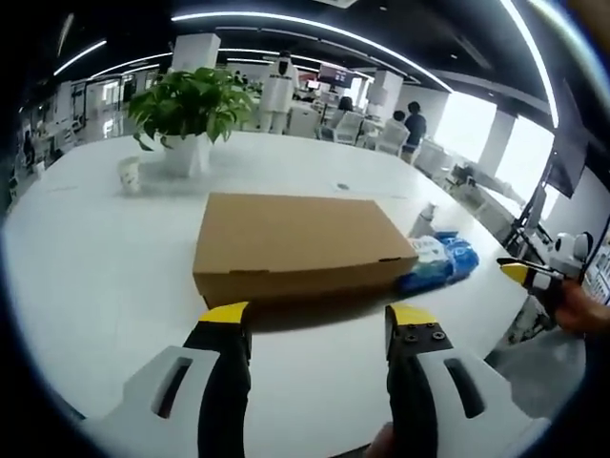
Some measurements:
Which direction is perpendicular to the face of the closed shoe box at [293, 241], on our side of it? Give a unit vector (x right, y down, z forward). (0.18, -0.77, -0.61)
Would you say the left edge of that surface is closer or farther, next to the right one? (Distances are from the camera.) closer
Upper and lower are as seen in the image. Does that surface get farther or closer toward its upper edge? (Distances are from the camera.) farther
